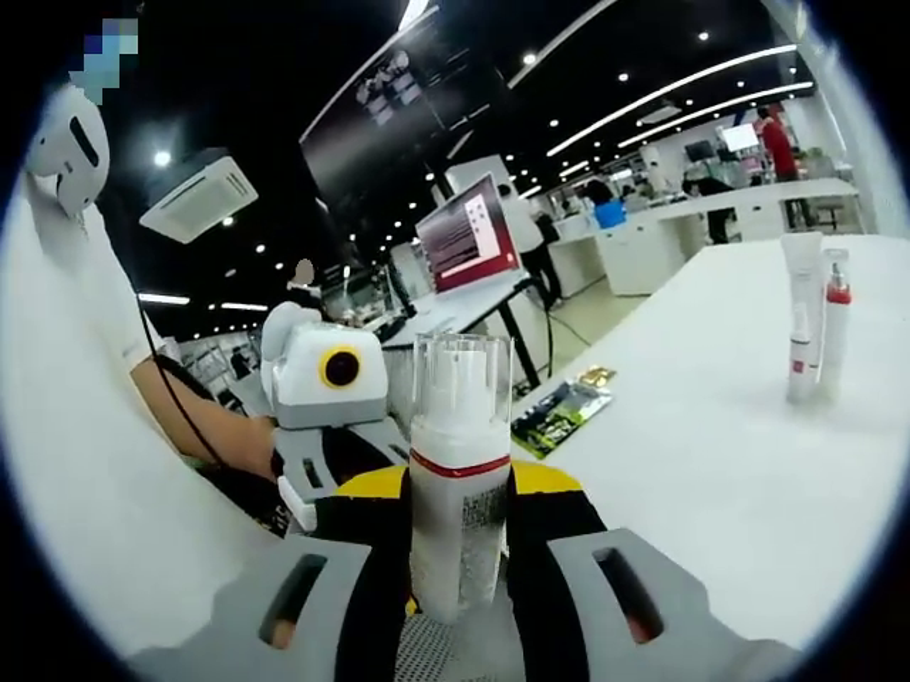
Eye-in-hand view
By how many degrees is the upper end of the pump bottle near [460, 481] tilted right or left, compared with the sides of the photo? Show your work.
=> Ends: upper [467, 334]; lower [450, 623]
Result: Right by 3°
